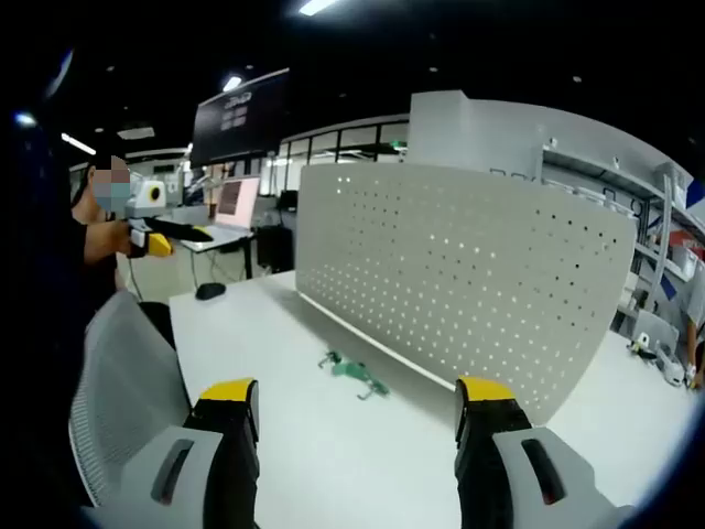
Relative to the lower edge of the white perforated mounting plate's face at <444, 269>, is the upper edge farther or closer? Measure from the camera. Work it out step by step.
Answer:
Normal (right, down, forward): [-0.70, 0.15, -0.69]
Result: Closer
